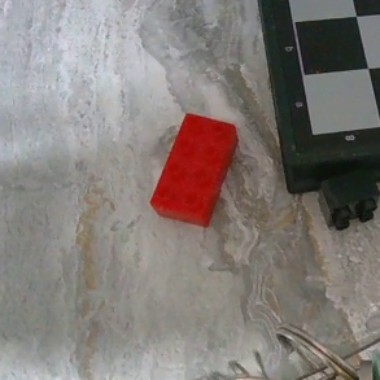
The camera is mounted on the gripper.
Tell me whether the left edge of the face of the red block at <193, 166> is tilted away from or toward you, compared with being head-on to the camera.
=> Away from me
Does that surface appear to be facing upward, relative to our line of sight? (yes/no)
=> Yes
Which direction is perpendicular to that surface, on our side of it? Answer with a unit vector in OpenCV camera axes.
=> [-0.21, -0.32, -0.92]
